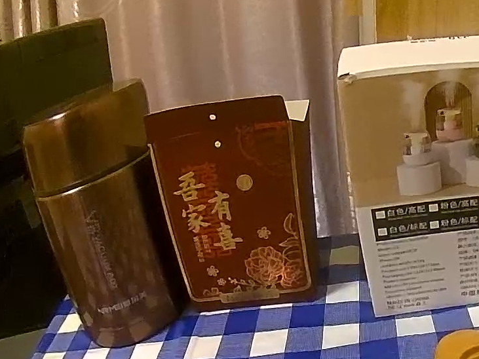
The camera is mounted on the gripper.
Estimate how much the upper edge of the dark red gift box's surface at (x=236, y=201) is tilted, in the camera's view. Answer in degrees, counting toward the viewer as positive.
25
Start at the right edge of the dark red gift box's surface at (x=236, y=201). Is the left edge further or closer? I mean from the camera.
Further.
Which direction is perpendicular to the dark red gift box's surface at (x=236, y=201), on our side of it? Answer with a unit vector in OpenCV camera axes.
(-0.21, 0.37, -0.91)
